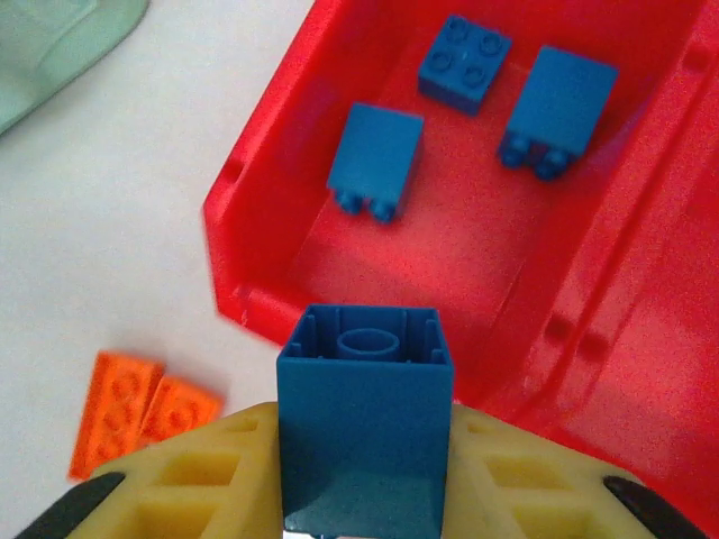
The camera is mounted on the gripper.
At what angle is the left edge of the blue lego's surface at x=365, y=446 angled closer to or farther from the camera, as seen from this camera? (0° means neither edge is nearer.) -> Farther by 5 deg
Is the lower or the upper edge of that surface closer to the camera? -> Upper
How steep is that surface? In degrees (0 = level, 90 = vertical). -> 18 deg
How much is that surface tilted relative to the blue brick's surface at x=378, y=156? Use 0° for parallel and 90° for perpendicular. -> 17 deg
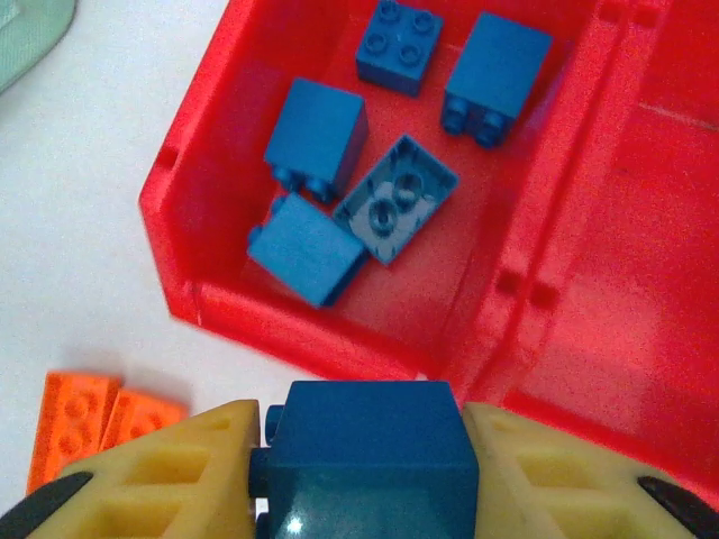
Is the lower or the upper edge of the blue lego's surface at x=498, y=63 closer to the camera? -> Lower
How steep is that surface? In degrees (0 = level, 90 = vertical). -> 1 deg
